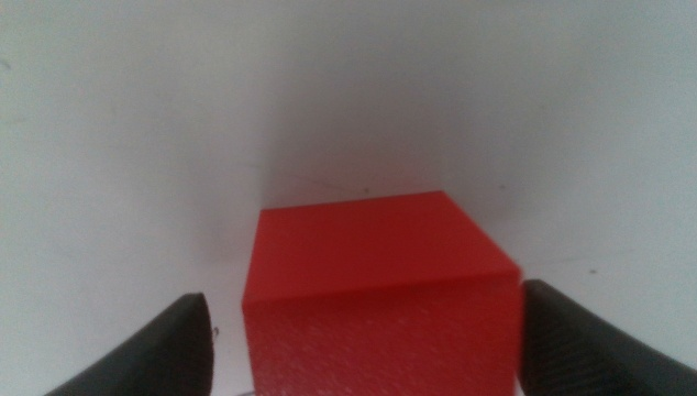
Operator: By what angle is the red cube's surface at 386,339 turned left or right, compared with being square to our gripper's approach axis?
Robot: 7 deg right
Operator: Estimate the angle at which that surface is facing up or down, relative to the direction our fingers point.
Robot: 8 deg up
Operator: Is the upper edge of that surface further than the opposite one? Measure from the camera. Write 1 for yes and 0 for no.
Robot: 0
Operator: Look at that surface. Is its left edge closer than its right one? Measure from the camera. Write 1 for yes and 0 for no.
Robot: 1
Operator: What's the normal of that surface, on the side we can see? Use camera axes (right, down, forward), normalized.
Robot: [0.12, 0.24, -0.96]
